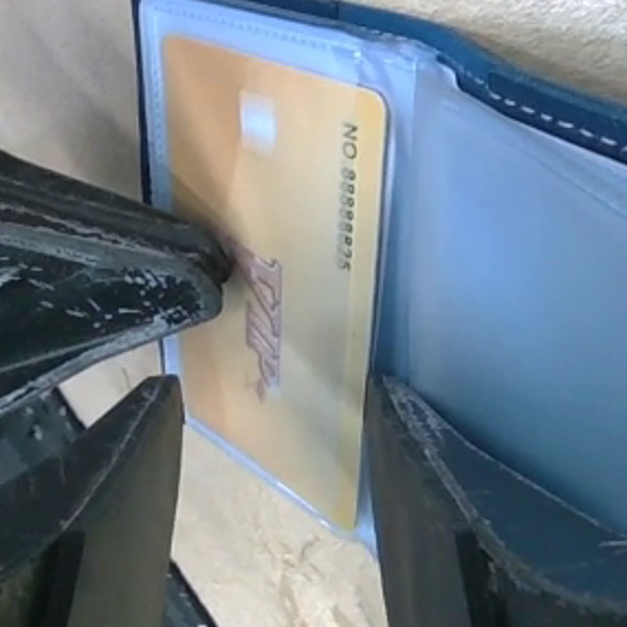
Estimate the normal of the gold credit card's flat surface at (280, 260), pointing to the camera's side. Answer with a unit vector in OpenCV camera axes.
(-0.74, 0.35, -0.57)

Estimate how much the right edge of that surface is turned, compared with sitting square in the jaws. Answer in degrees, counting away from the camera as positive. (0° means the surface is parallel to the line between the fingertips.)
-50

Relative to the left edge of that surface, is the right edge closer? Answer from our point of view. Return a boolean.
true

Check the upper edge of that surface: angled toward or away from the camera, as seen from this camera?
toward

